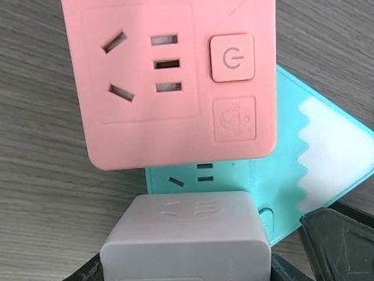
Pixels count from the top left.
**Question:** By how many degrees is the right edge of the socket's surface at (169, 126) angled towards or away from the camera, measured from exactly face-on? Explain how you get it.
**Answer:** Normal (right, down, forward): (-0.02, 0.14, -0.99)
Result: 4° towards

